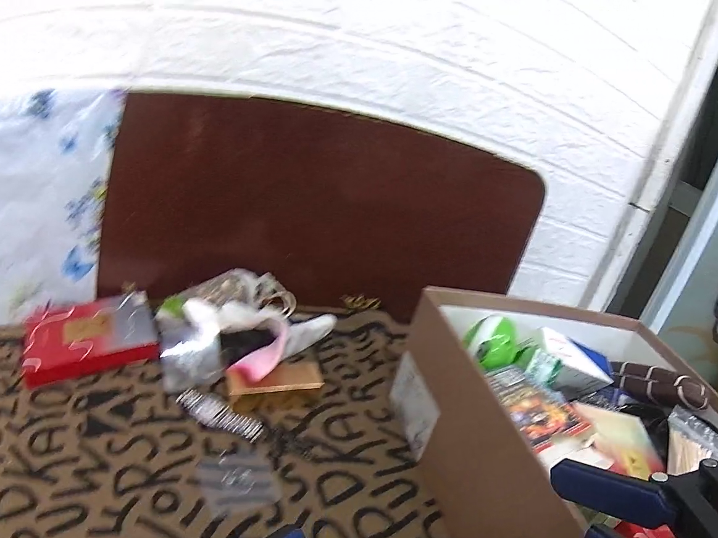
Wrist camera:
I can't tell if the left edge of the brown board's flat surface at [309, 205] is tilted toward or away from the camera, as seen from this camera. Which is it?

toward the camera

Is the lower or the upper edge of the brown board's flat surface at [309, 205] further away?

the lower edge

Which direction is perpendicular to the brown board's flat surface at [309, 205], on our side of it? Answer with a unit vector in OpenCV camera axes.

x=0.25, y=0.38, z=-0.89

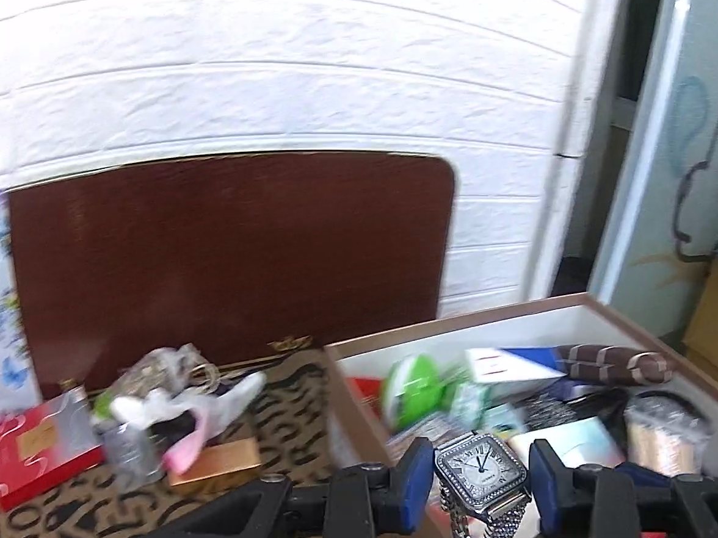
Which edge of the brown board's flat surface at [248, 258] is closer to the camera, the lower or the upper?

the upper edge

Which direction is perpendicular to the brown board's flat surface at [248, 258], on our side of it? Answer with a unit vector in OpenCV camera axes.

x=0.37, y=0.37, z=-0.85

